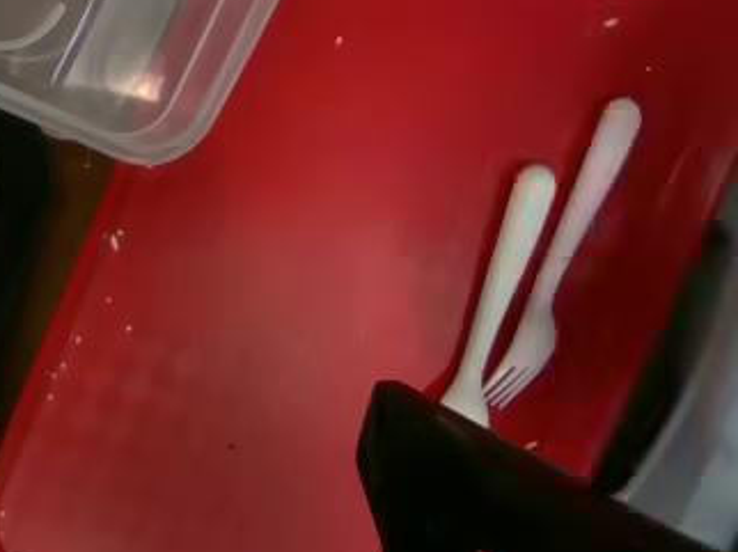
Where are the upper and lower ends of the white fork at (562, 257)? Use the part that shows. (625, 98) and (501, 410)
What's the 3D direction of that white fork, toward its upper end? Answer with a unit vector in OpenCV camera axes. x=0.36, y=-0.93, z=0.01
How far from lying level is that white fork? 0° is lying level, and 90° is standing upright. 2°
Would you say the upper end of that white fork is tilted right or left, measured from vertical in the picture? Right
